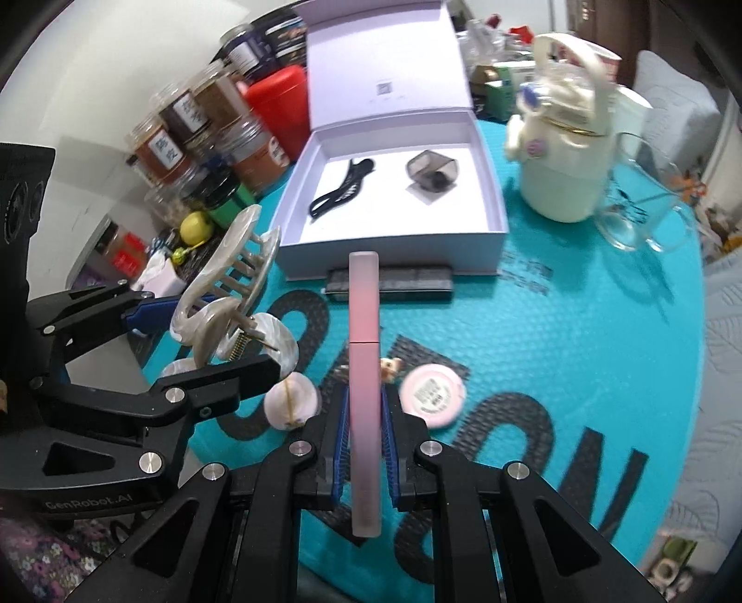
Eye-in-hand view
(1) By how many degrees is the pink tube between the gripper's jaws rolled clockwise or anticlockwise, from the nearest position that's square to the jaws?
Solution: anticlockwise by 1°
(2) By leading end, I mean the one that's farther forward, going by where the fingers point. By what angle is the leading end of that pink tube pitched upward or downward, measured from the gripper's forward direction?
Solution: upward by 66°
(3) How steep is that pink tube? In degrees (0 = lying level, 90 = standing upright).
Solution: 14°
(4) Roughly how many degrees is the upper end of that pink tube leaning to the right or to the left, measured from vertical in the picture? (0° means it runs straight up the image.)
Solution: to the left by 1°
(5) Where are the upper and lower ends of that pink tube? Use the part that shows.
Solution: (x=363, y=252) and (x=366, y=537)
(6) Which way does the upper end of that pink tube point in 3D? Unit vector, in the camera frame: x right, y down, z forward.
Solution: x=-0.02, y=-0.98, z=0.22
